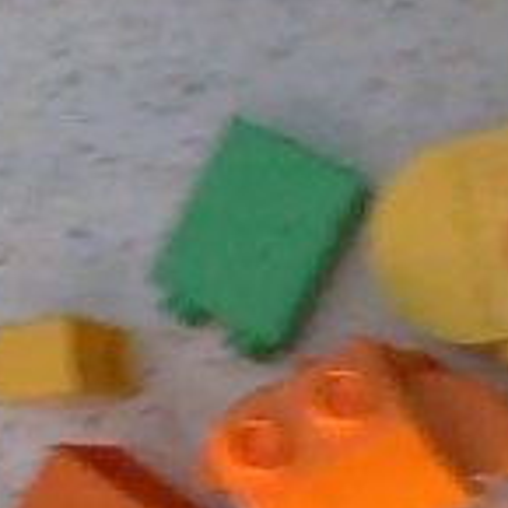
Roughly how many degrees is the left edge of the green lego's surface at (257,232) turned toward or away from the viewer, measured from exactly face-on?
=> 17° away
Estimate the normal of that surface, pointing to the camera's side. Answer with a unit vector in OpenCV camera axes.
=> x=-0.29, y=-0.17, z=-0.94
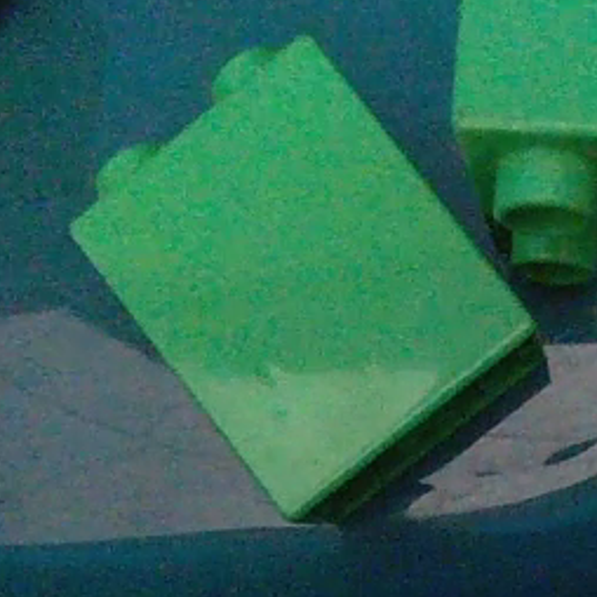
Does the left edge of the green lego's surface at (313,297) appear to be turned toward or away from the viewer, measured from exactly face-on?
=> away
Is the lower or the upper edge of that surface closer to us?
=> lower
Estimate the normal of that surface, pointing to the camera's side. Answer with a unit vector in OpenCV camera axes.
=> x=-0.30, y=-0.26, z=-0.92
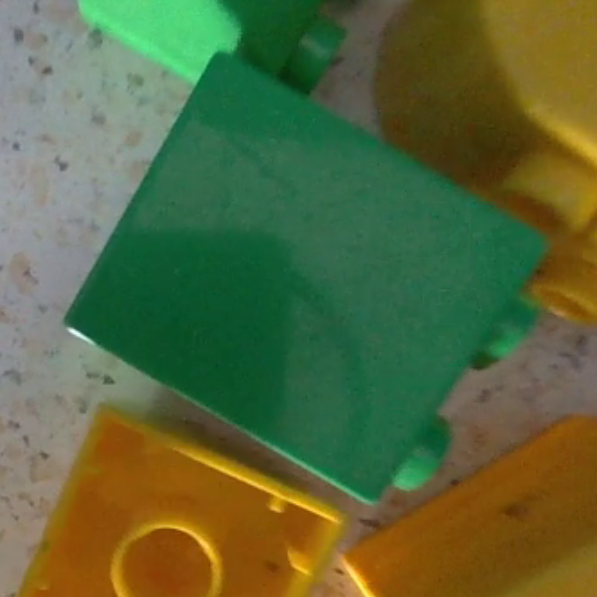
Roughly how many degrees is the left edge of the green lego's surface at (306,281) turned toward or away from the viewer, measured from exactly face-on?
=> 13° toward
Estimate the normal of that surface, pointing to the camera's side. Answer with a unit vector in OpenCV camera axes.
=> x=0.21, y=-0.05, z=-0.98
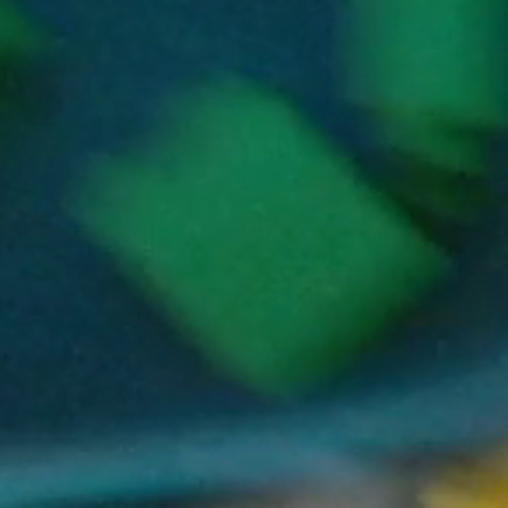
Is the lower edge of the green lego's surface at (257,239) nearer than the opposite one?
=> yep
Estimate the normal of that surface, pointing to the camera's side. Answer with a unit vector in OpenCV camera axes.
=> x=-0.14, y=-0.40, z=-0.91
